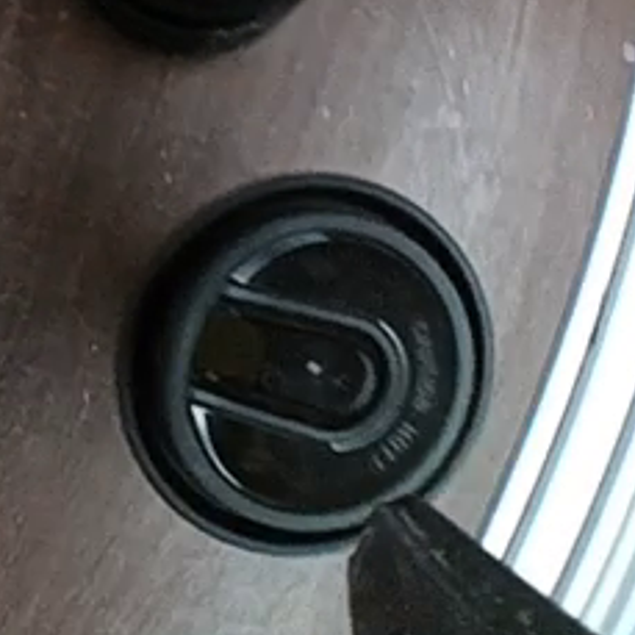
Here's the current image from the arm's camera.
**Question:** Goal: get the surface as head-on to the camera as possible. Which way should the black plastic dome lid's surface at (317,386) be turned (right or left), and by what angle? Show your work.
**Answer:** Normal (right, down, forward): [0.23, 0.02, -0.97]
Result: turn it left by 13 degrees

